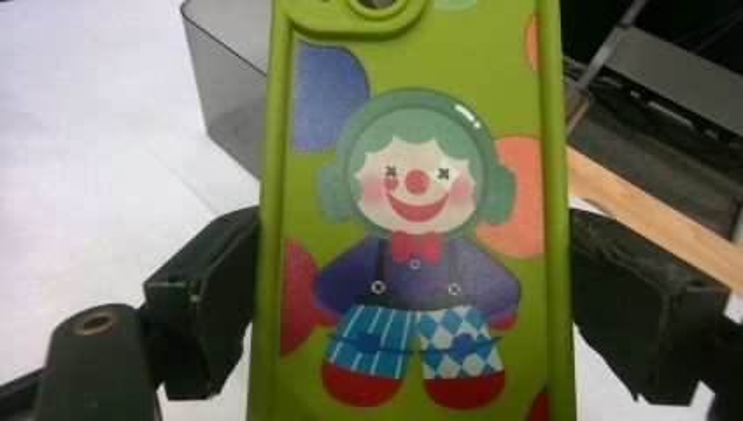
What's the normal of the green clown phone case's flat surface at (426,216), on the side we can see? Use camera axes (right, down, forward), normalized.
(-0.06, -0.11, -0.99)
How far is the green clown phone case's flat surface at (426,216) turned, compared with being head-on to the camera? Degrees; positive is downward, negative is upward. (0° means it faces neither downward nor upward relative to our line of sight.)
-6
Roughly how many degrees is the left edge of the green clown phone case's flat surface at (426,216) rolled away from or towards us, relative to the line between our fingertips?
4 deg away
